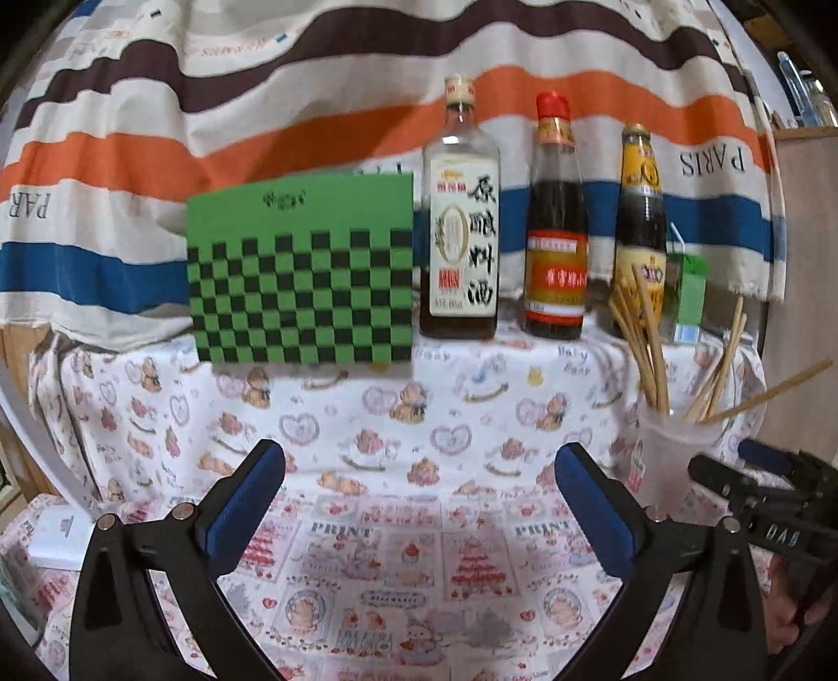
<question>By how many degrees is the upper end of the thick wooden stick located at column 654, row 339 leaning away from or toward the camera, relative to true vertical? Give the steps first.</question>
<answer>Ends: upper column 635, row 264; lower column 664, row 416
Axis, lower to upper (right, down, forward): [-0.24, -0.97, 0.05]
Up: [0.01, -0.97, -0.22]
Result: 1 degree away from the camera</answer>
